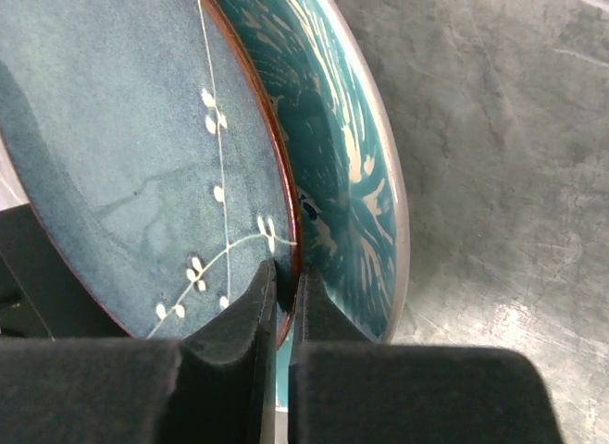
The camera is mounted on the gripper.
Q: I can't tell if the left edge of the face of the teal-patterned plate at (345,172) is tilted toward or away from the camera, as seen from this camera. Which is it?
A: away
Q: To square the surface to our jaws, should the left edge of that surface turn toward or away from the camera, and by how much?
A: turn it toward the camera by 42 deg
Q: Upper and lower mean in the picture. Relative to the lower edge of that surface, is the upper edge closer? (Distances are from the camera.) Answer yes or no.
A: yes
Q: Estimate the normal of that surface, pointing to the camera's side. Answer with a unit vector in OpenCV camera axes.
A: x=-0.68, y=0.30, z=-0.67
